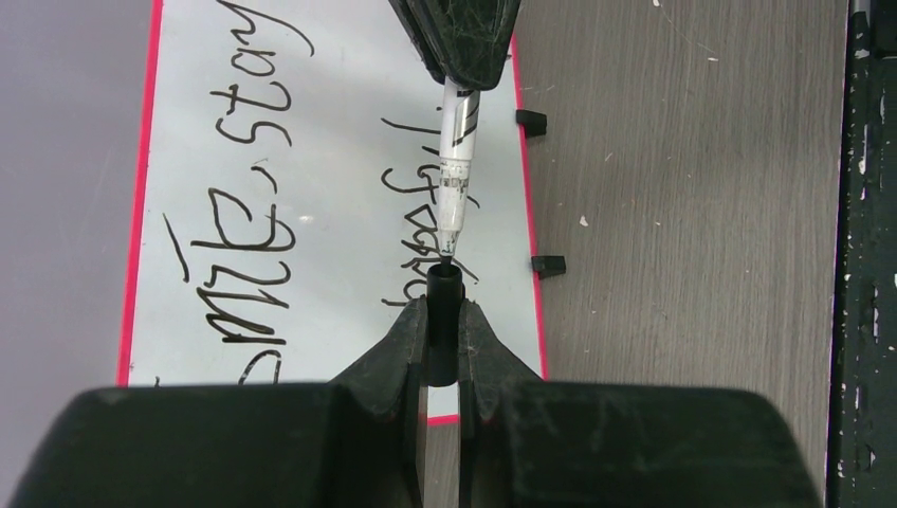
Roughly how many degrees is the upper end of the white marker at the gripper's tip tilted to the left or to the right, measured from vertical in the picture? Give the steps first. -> Ends: upper [462, 80]; lower [447, 256]
Result: 5° to the right
